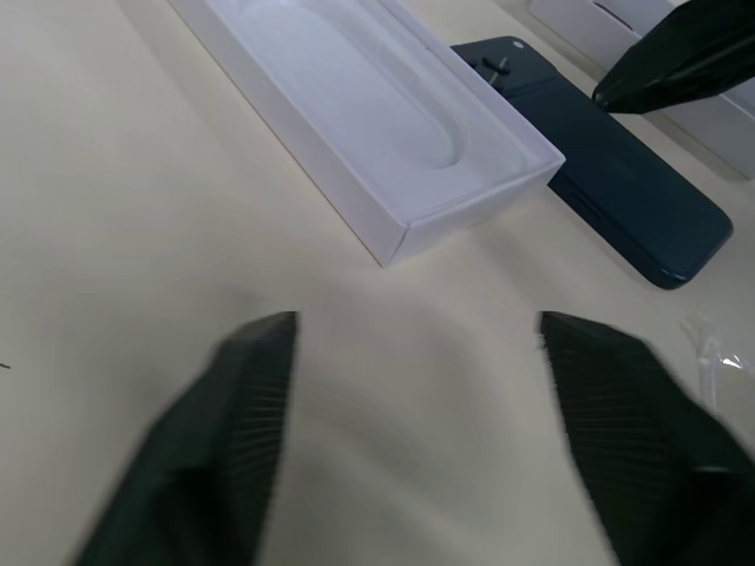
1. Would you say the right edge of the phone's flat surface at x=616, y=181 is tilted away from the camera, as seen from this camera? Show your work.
Normal (right, down, forward): x=0.26, y=-0.52, z=-0.81
Result: Yes
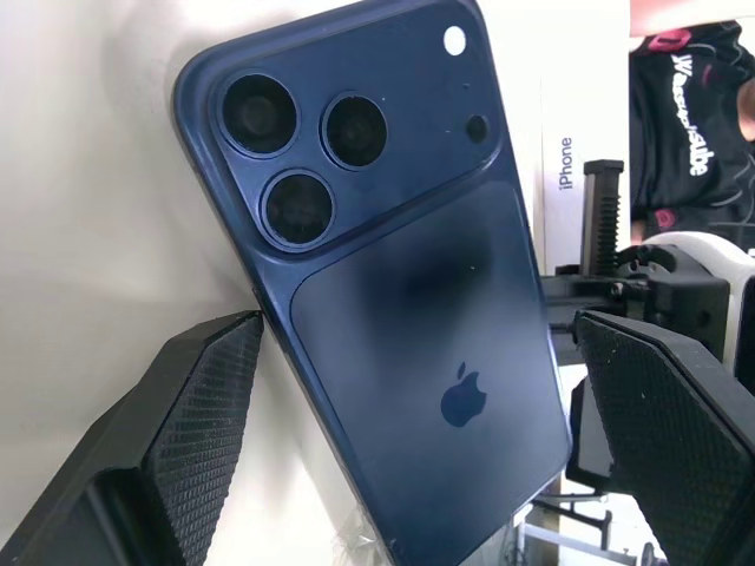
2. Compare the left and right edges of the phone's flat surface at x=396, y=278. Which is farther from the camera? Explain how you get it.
Normal (right, down, forward): x=0.46, y=0.18, z=-0.87
Result: Right
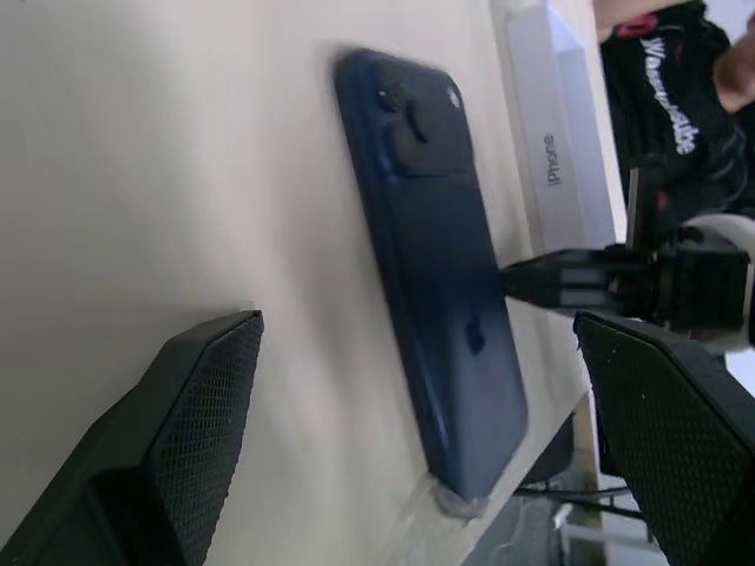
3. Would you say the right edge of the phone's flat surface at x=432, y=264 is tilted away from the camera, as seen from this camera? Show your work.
Normal (right, down, forward): x=0.78, y=-0.09, z=-0.62
Result: Yes
